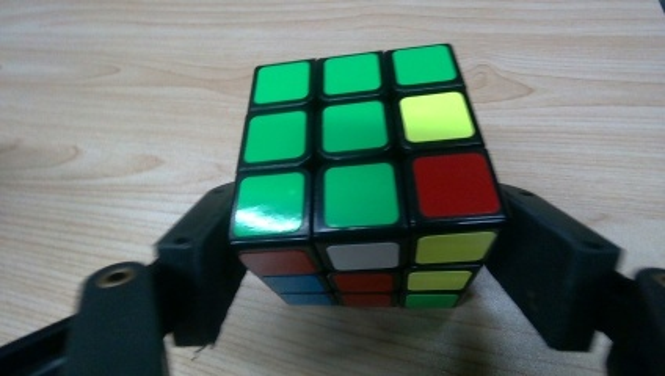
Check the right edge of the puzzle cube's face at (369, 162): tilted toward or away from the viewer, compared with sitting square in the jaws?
Toward the viewer.
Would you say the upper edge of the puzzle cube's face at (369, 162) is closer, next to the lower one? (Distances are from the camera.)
No.
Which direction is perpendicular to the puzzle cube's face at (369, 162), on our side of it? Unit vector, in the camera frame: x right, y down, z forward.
x=-0.16, y=-0.51, z=-0.85
